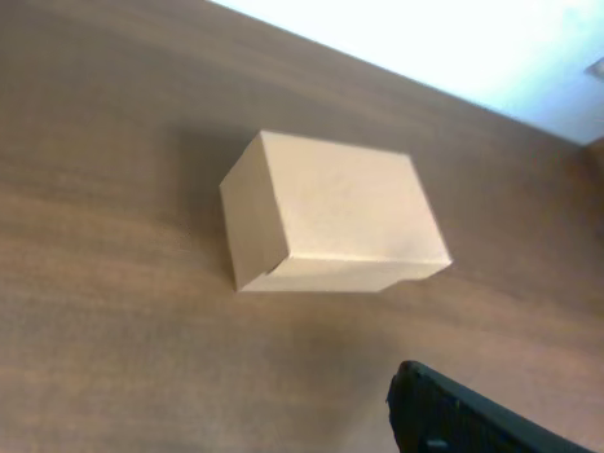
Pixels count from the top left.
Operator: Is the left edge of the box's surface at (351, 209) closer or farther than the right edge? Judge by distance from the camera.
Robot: Closer
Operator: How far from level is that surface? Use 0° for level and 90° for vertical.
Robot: 0°
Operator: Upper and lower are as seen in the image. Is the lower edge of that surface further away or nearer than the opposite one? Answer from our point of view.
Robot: Nearer
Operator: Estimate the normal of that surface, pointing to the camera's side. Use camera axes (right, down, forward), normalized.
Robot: x=0.54, y=-0.45, z=-0.71
